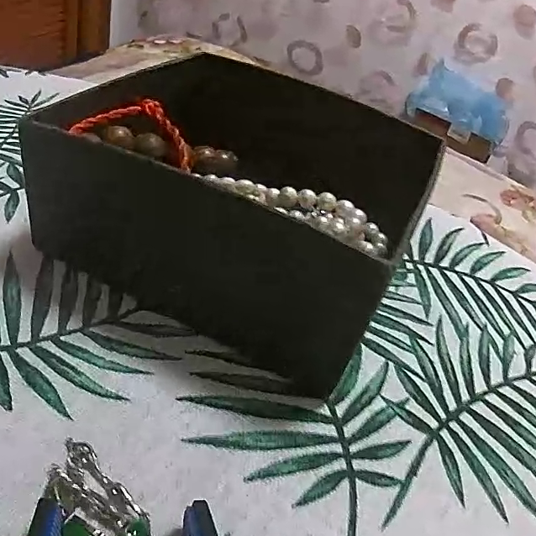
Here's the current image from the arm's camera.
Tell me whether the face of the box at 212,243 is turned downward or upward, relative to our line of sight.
downward
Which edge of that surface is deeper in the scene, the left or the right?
the left edge
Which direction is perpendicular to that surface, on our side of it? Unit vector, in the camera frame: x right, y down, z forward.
[-0.42, 0.50, -0.76]
